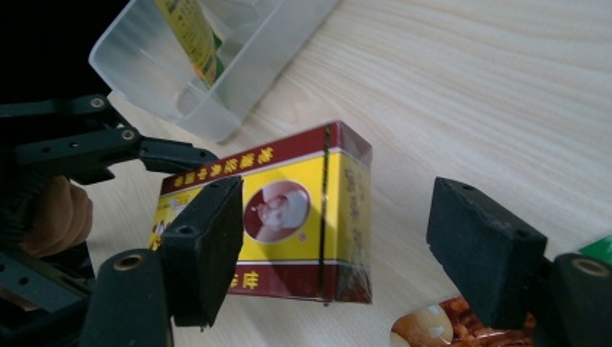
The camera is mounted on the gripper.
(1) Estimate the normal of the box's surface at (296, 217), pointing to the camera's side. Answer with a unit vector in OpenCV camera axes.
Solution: x=-0.58, y=-0.29, z=-0.76
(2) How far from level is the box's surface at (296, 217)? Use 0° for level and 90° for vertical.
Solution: 10°.
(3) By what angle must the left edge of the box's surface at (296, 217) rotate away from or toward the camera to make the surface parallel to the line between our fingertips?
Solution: Turn it 36° toward the camera.
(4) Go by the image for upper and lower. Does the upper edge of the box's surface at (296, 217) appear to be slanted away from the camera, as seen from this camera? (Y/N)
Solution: Y
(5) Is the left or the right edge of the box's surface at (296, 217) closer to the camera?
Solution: The right edge.
